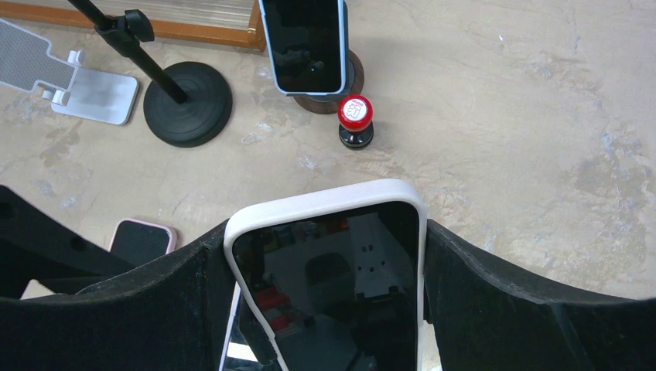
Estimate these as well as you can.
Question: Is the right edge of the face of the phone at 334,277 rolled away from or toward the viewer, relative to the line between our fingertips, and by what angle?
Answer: 5° away from the viewer

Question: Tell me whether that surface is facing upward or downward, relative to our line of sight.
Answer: downward

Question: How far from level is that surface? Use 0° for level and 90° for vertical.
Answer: 42°

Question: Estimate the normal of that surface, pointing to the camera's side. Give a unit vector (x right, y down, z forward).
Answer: [0.07, 0.50, -0.86]

